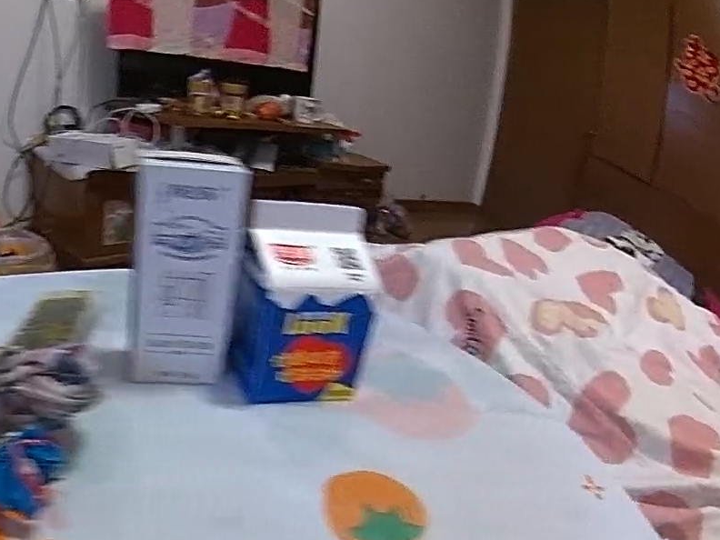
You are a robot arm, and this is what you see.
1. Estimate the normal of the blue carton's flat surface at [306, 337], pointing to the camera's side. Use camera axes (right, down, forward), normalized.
(0.51, 0.37, -0.77)
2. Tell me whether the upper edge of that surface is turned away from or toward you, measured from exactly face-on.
toward
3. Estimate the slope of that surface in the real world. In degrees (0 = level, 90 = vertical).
88°
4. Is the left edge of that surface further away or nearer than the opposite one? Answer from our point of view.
nearer
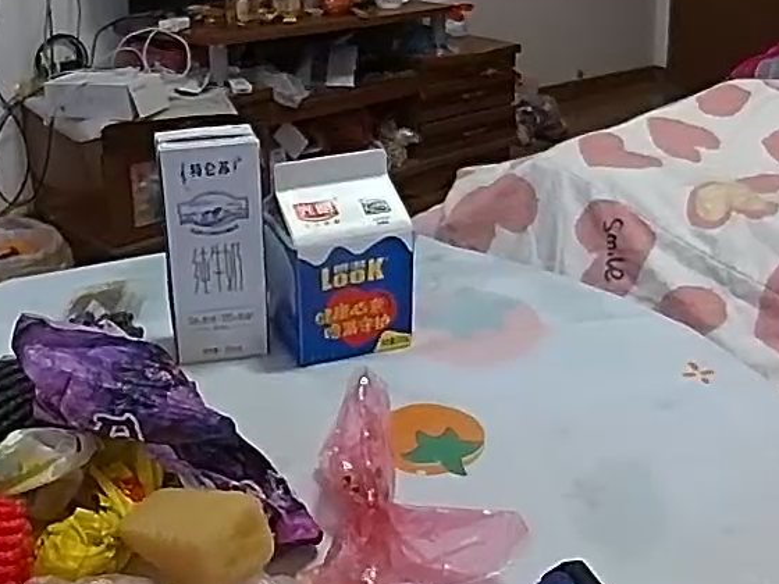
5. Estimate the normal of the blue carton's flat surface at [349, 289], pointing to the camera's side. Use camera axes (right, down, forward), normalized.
(0.44, 0.37, -0.82)
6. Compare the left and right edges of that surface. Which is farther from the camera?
the right edge
